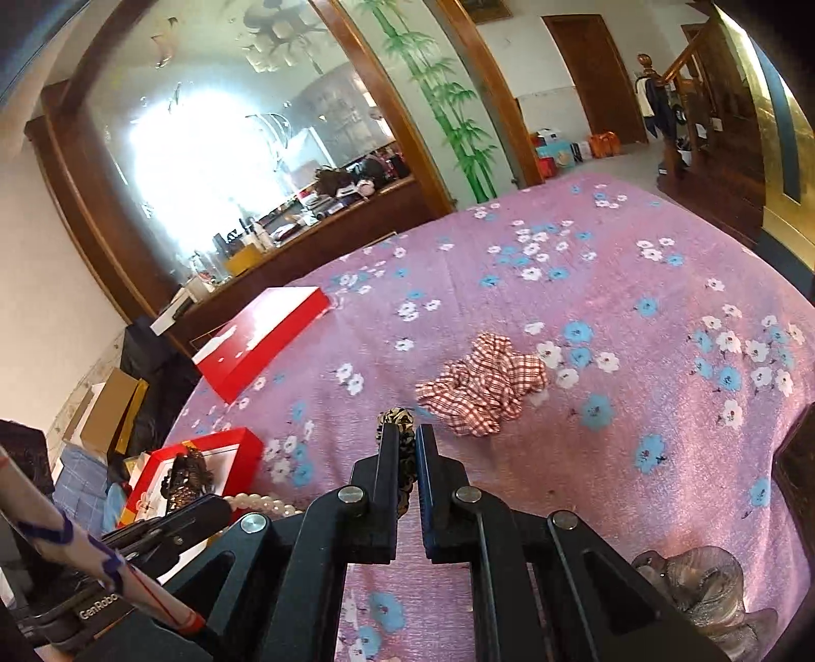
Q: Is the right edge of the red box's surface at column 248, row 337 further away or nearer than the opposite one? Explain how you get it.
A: Normal (right, down, forward): (-0.37, -0.74, -0.56)
Result: Nearer
